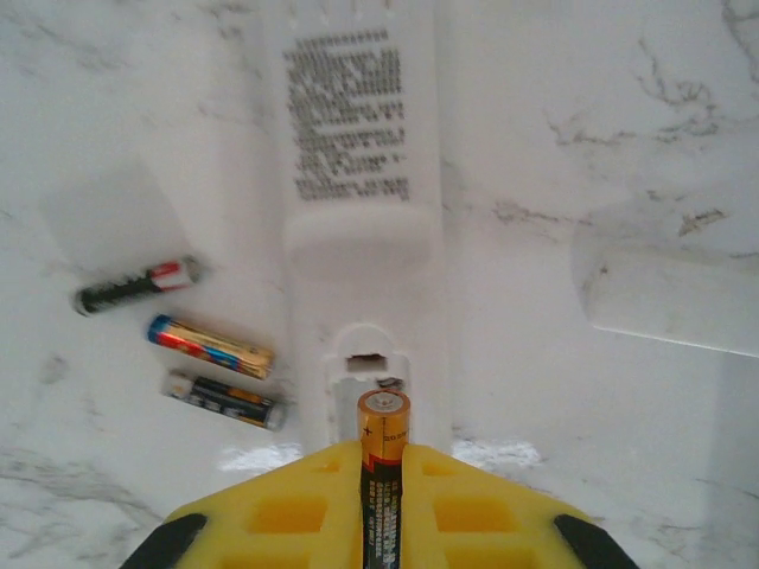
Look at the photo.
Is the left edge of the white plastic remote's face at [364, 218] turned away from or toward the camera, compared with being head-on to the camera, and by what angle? 8 degrees away
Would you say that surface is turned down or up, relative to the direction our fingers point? up
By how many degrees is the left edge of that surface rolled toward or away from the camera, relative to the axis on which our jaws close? 6 degrees away
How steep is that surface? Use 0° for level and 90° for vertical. 2 degrees
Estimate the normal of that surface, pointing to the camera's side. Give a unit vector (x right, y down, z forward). x=-0.11, y=0.16, z=-0.98
